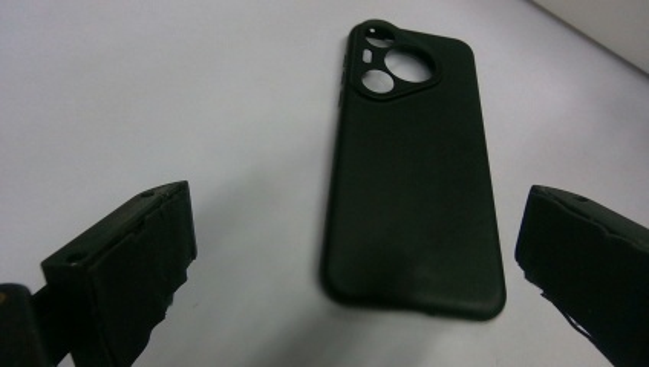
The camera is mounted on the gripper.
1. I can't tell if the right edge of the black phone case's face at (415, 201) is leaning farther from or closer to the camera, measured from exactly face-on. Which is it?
Farther
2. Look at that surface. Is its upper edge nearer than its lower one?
No
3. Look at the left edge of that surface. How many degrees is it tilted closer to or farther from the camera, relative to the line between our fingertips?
6° closer
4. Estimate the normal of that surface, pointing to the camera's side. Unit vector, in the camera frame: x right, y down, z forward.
x=0.10, y=-0.45, z=-0.89
